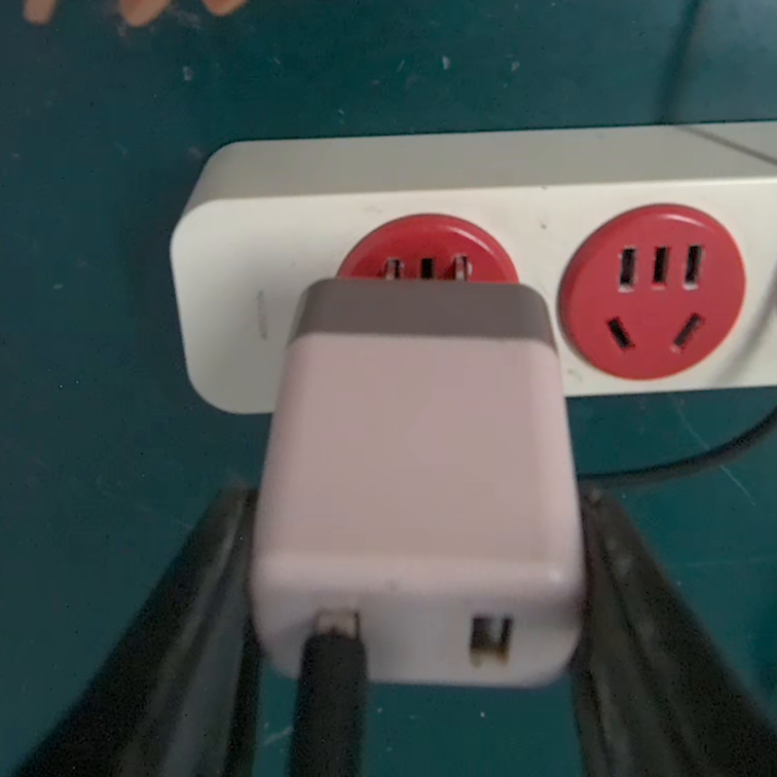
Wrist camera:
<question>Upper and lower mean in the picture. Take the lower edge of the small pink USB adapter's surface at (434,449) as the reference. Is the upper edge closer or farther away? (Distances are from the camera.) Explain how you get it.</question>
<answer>Normal (right, down, forward): (0.00, -0.55, -0.83)
Result: farther away</answer>
